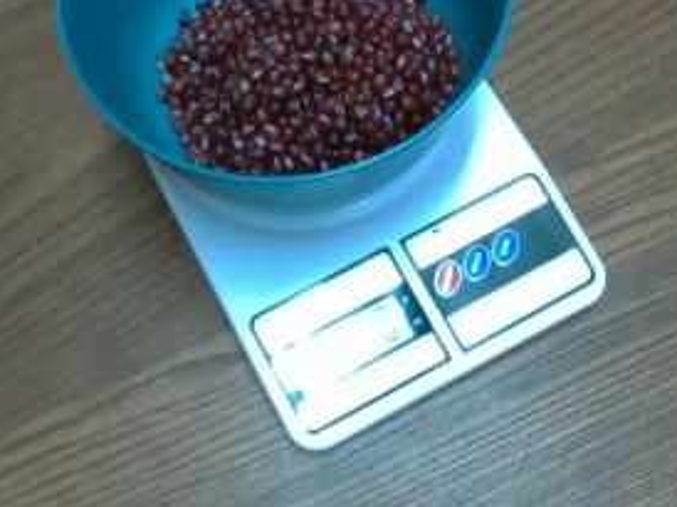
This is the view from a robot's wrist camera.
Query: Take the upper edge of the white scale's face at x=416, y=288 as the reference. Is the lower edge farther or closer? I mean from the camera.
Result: closer
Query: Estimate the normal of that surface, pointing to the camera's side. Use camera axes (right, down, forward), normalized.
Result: x=0.00, y=-0.26, z=-0.97
